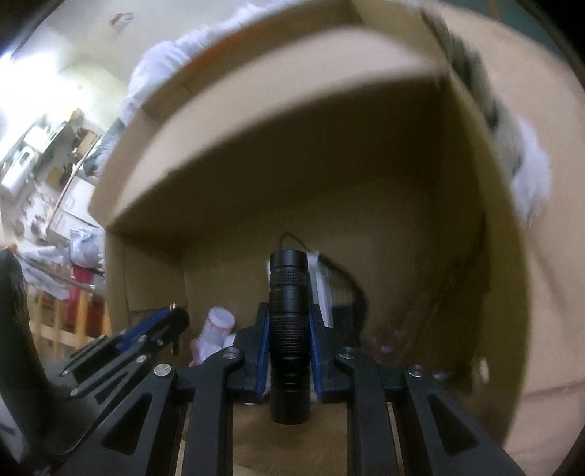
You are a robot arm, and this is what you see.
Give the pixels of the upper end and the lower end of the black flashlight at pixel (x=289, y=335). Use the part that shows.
(x=287, y=245) and (x=292, y=424)
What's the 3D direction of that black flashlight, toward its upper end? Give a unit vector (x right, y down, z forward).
(-0.03, -0.94, 0.35)
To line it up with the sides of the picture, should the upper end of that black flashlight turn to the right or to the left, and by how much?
turn it right by 1°
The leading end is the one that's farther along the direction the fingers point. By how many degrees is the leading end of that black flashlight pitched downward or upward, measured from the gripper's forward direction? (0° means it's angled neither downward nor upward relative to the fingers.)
up by 59°
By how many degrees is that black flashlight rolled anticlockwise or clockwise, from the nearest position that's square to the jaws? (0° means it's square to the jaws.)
anticlockwise by 2°
